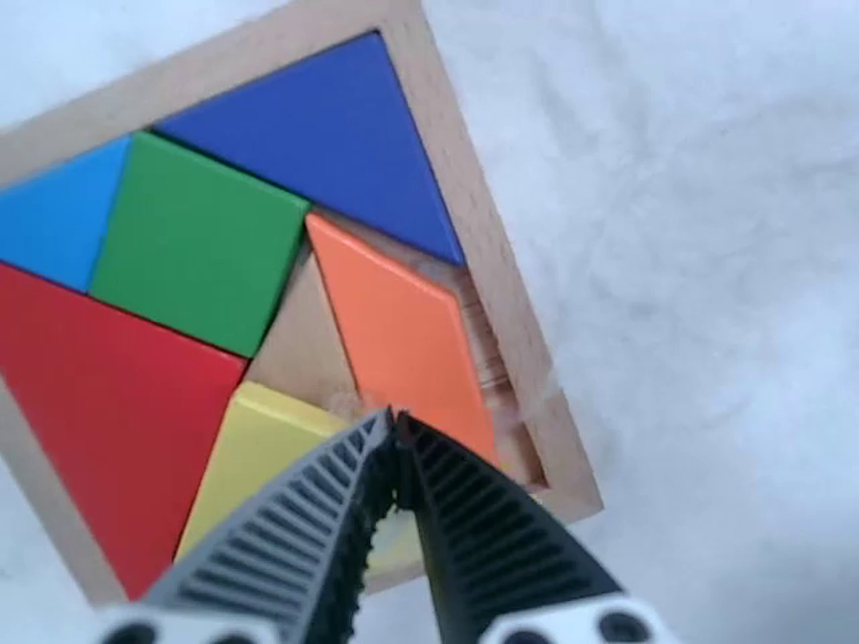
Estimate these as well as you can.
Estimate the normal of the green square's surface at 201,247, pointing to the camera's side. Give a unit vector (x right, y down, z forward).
[-0.01, 0.24, -0.97]
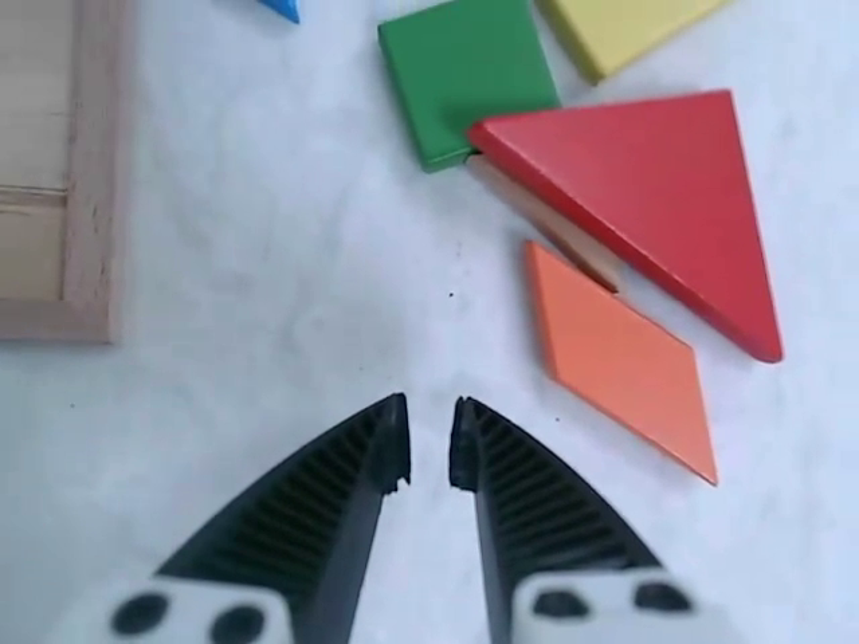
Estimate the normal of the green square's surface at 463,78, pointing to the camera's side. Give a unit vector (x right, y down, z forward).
[0.04, 0.00, -1.00]
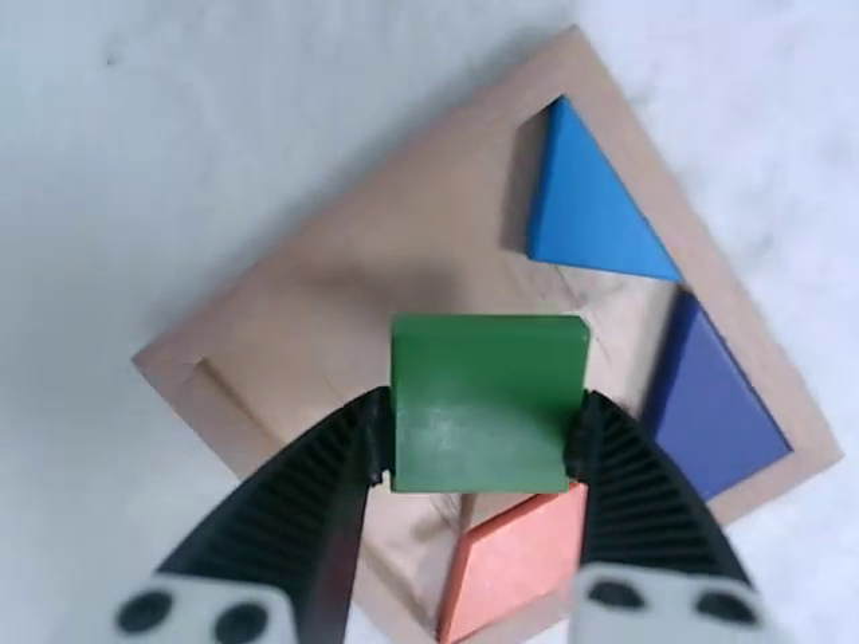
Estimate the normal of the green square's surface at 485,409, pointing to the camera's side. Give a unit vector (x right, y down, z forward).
[-0.01, 0.35, -0.94]
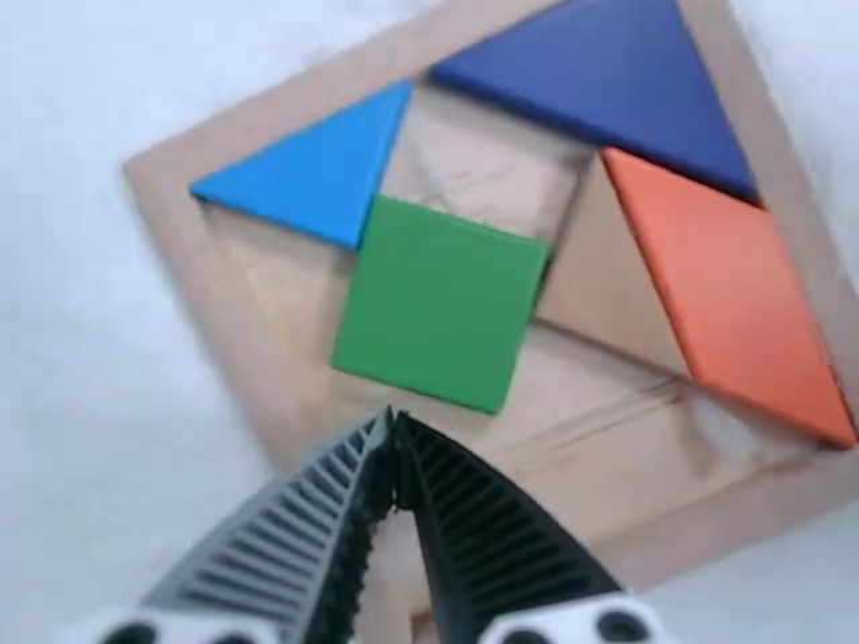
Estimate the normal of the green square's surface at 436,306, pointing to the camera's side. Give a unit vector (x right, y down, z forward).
[-0.02, 0.10, -0.99]
